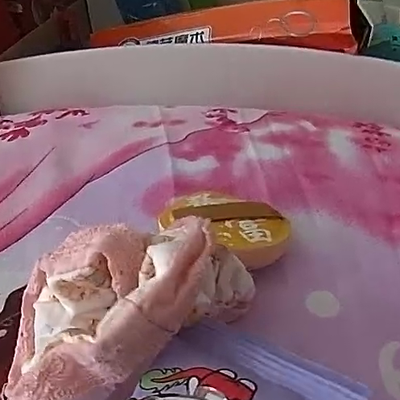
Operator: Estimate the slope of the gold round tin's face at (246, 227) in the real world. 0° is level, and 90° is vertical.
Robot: 14°.
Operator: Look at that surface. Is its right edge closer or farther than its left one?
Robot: Farther.
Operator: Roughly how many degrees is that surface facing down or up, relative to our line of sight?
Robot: 57° up.
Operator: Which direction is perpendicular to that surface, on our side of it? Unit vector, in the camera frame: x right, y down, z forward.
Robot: x=0.23, y=-0.83, z=-0.50
